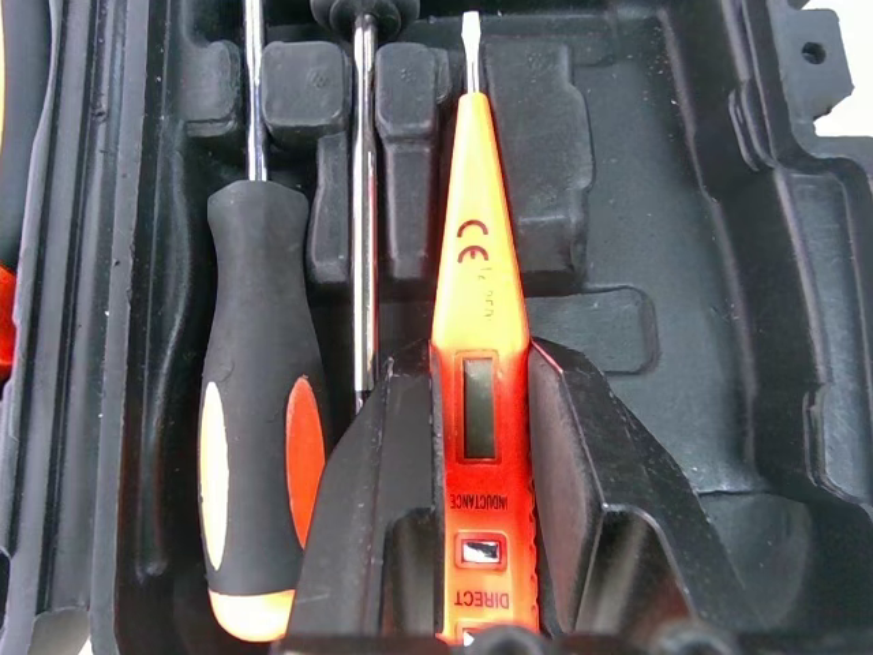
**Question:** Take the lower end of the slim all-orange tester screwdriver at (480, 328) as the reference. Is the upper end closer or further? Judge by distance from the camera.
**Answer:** Further

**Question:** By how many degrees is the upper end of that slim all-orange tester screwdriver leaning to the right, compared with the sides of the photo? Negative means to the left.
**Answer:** -2

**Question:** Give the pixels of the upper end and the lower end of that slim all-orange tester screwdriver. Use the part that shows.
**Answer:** (468, 12) and (490, 643)

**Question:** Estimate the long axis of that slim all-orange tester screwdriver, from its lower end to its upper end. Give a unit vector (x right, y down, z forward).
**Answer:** x=-0.01, y=-0.97, z=0.25

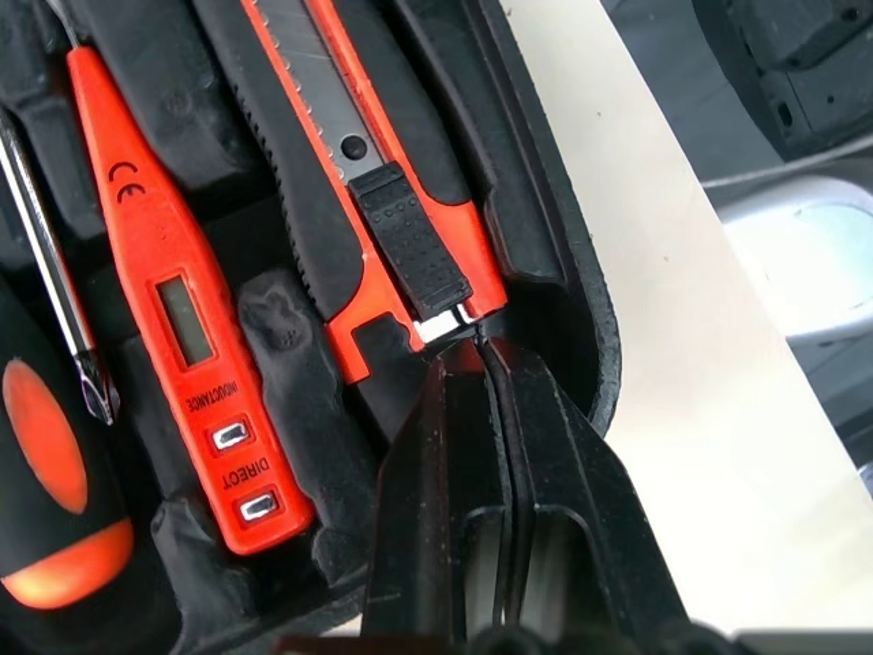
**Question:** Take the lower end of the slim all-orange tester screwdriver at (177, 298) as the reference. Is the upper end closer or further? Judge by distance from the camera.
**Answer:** Further

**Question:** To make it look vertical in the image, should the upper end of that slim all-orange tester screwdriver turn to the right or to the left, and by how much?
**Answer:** Turn it 22 degrees right

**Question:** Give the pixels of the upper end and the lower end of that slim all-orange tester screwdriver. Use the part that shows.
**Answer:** (59, 0) and (275, 543)

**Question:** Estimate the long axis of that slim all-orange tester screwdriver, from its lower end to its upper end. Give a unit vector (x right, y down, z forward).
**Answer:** x=-0.40, y=-0.91, z=0.09

